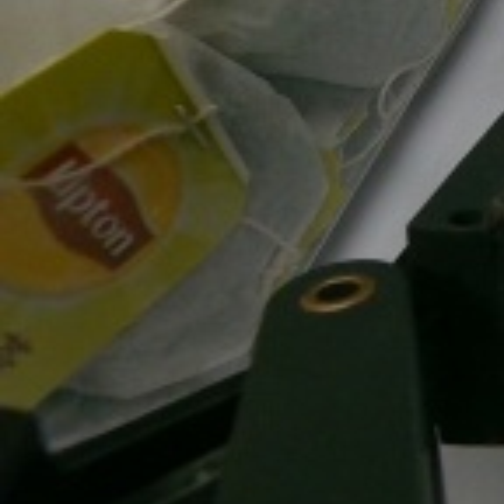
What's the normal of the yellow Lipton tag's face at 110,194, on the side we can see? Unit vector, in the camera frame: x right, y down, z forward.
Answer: (0.68, 0.38, -0.63)
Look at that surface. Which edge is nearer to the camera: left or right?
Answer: left
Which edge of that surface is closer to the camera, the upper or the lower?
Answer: upper
